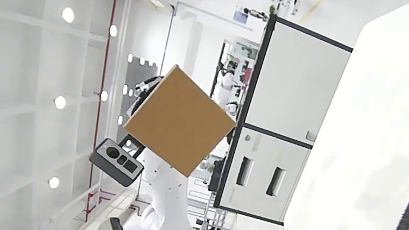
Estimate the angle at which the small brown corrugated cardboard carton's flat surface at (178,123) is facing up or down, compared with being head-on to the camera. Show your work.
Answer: Normal (right, down, forward): [0.11, 0.09, -0.99]
Result: 7 degrees down
